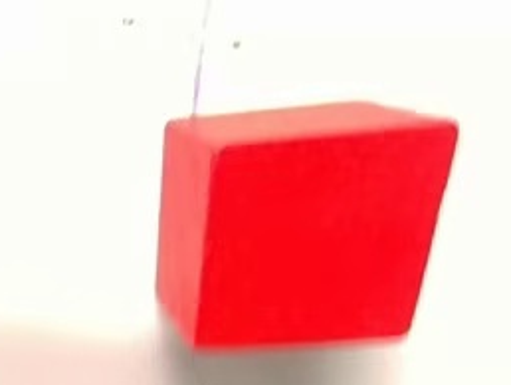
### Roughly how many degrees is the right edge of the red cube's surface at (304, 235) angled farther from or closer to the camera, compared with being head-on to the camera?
20° farther from the camera

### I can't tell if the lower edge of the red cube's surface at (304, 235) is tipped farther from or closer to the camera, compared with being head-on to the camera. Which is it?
farther from the camera

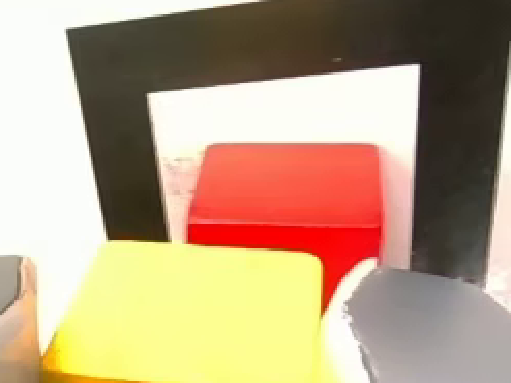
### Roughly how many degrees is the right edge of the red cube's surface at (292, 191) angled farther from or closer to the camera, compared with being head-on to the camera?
3° farther from the camera

